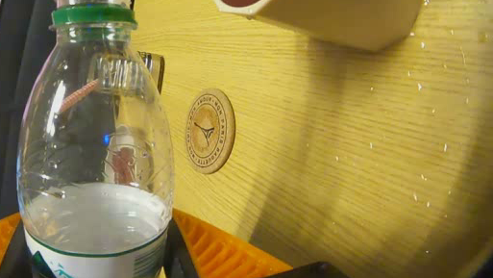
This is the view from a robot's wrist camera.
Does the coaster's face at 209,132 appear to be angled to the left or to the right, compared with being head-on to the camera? left
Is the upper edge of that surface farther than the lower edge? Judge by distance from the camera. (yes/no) yes
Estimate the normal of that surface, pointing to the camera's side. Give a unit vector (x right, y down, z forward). x=-0.80, y=-0.09, z=-0.59
